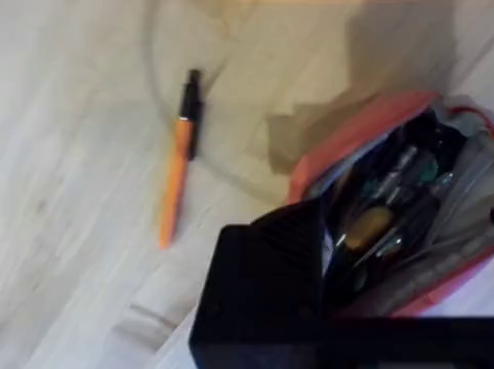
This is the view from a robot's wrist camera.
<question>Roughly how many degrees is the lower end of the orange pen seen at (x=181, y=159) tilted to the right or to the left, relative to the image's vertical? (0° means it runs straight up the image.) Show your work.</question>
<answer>Ends: lower (x=162, y=248); upper (x=199, y=70)
Result: Left by 12 deg.</answer>
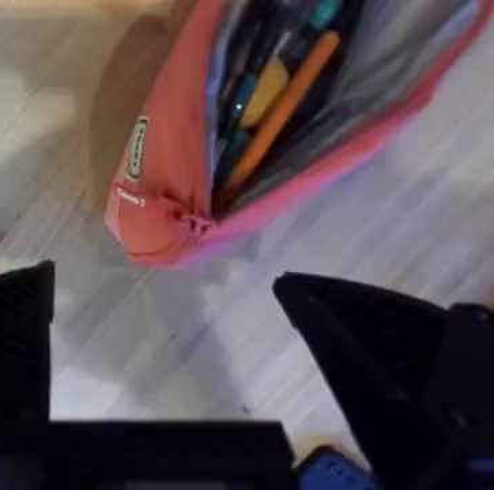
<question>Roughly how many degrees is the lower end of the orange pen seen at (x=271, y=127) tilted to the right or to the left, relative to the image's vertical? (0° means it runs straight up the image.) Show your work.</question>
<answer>Ends: lower (x=217, y=209); upper (x=335, y=33)
Result: Left by 34 deg.</answer>
